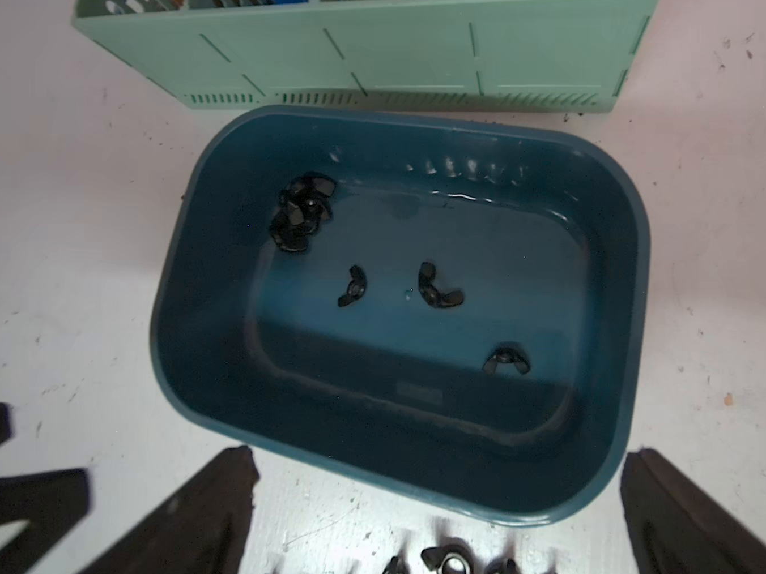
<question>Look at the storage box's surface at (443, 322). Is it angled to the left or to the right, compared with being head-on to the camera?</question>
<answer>Left</answer>
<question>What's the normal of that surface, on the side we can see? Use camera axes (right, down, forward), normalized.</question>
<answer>x=-0.34, y=-0.12, z=-0.93</answer>
